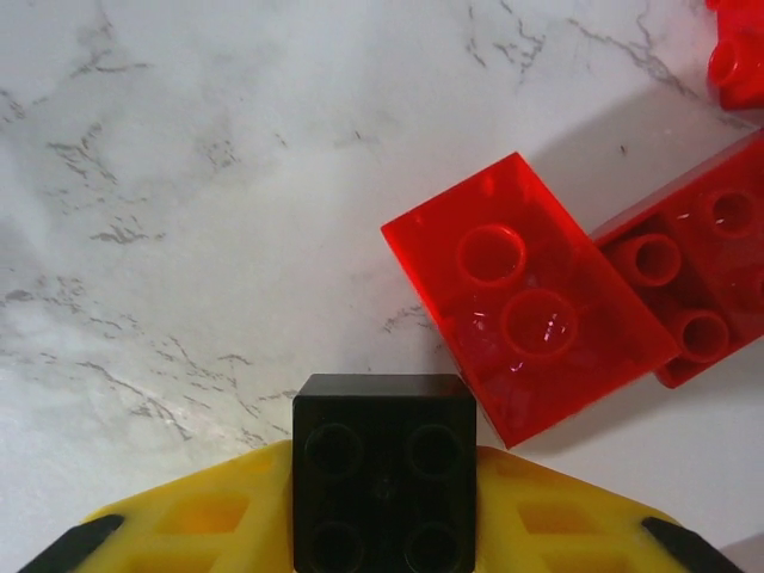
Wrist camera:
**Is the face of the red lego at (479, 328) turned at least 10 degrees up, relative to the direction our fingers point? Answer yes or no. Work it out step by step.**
Normal (right, down, forward): [-0.13, -0.11, -0.99]
Fingers: [0.01, -0.41, 0.91]
Result: yes

